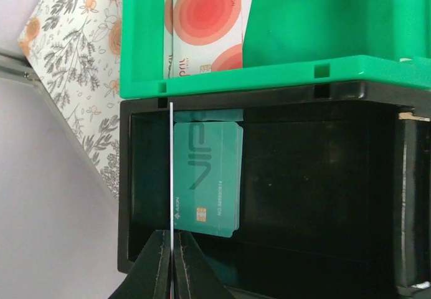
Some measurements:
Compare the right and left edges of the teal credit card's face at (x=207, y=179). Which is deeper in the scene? left
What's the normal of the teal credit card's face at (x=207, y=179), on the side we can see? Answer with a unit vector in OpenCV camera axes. x=-0.28, y=-0.02, z=-0.96
